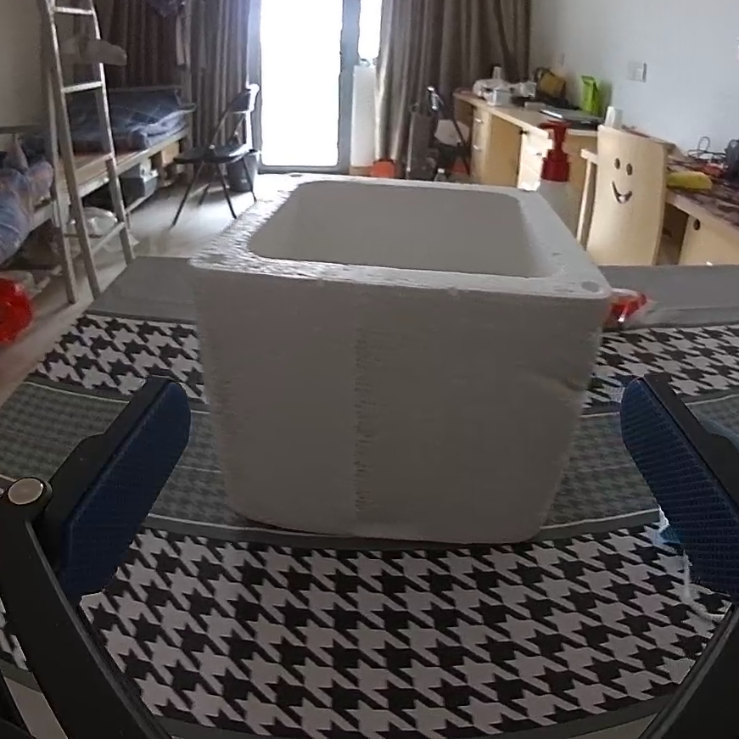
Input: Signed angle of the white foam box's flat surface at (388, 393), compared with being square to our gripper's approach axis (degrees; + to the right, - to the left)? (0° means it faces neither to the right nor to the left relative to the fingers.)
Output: -2
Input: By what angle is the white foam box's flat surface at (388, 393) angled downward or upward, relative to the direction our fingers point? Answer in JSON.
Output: {"direction": "down", "degrees": 4}
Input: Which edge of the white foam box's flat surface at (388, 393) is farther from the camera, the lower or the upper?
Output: the lower edge
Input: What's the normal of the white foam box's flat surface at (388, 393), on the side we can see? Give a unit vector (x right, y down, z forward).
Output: [-0.09, 0.57, -0.82]
